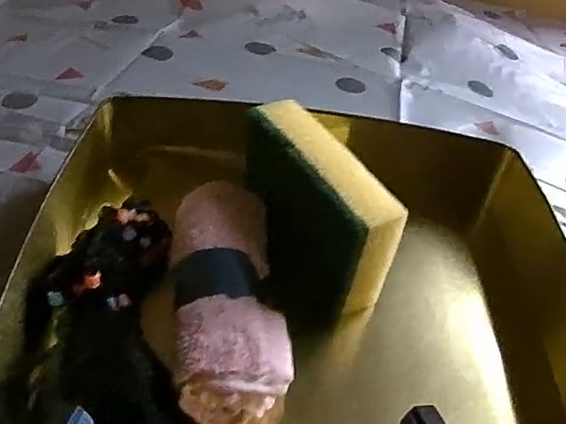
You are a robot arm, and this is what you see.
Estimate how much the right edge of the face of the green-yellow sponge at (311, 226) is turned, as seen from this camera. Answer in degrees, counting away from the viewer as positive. -56
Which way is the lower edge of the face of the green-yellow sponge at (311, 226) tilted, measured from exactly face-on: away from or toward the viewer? away
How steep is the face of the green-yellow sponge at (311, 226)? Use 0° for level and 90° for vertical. 90°
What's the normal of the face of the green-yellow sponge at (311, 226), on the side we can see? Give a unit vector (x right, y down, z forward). (-0.83, 0.26, -0.50)
